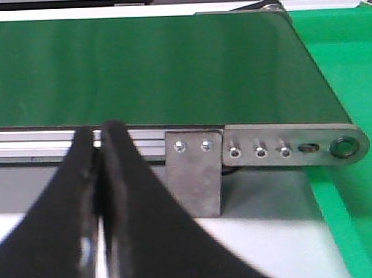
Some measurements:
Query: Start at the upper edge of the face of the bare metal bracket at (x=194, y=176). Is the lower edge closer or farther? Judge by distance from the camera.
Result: Farther
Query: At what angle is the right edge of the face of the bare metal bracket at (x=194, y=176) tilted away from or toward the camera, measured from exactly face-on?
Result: 5° away
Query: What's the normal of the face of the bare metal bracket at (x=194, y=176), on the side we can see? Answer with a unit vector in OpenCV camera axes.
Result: [0.06, 0.64, -0.76]
